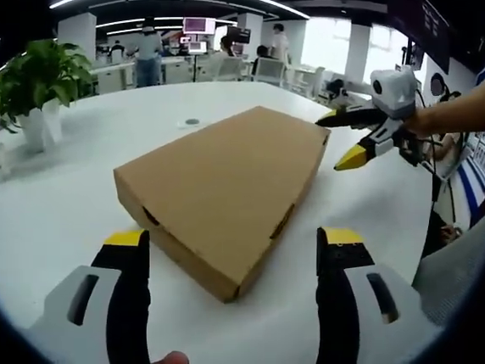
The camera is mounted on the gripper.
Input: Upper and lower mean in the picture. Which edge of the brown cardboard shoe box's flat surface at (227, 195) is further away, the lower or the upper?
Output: Upper.
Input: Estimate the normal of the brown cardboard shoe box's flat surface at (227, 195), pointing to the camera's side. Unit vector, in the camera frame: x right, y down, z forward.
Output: [0.12, -0.74, -0.66]
